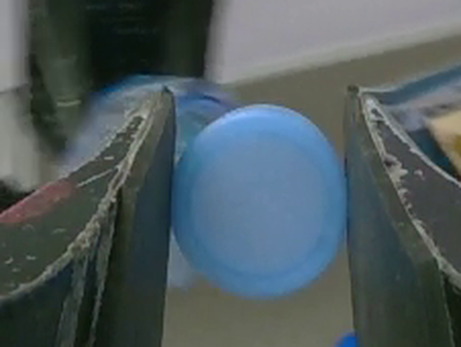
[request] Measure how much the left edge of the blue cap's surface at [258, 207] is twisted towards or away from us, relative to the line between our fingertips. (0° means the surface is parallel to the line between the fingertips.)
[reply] towards by 5°
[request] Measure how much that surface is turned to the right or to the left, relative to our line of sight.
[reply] right by 4°
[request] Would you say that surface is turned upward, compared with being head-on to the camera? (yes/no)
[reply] no
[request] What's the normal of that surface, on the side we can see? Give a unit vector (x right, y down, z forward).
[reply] x=0.03, y=0.18, z=-0.98
